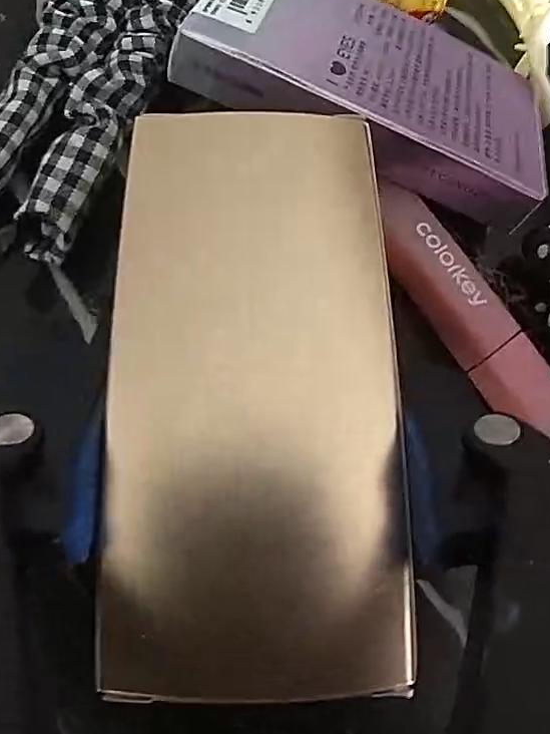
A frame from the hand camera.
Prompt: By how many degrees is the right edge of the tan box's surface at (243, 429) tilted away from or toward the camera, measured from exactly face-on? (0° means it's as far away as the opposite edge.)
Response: away by 1°

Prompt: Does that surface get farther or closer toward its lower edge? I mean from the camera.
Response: closer

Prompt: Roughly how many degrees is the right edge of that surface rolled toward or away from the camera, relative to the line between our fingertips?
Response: away by 1°

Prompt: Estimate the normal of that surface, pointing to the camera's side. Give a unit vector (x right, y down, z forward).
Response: [0.07, -0.25, -0.97]

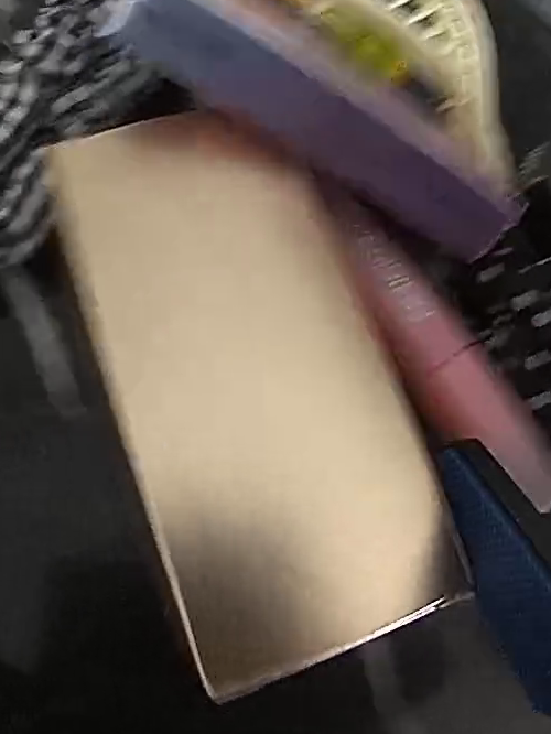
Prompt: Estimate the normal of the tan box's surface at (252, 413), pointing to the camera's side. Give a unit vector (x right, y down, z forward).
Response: [0.21, -0.29, -0.93]

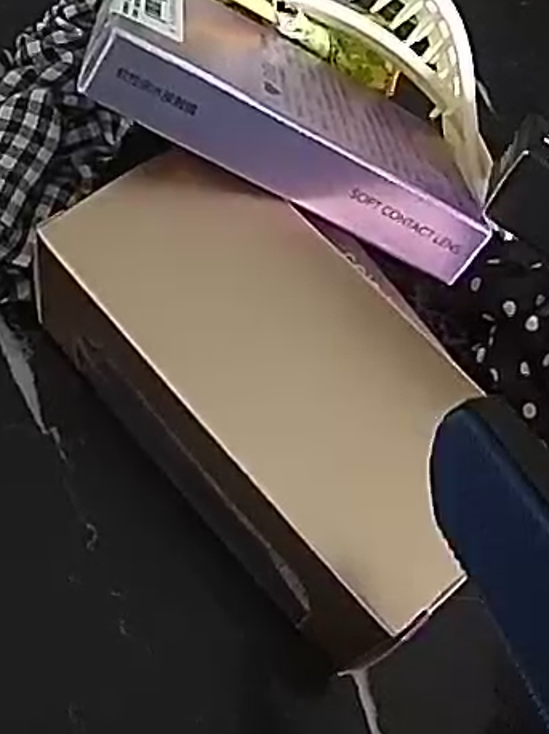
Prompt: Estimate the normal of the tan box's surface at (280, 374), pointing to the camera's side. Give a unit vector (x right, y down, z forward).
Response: [0.18, -0.45, -0.88]

